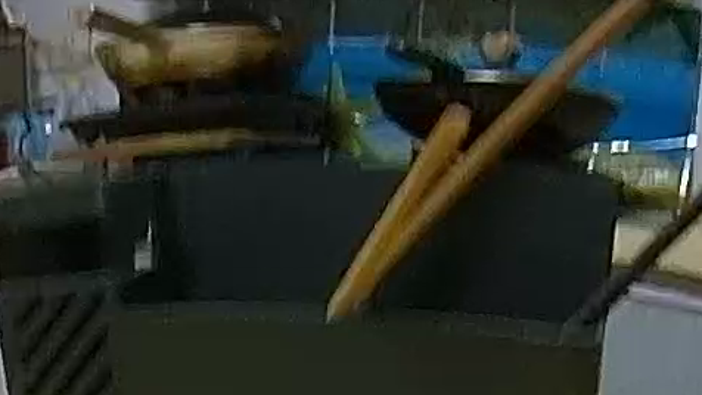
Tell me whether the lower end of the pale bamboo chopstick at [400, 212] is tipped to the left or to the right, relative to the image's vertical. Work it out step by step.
Ends: lower [335, 322]; upper [467, 105]
Result: to the left
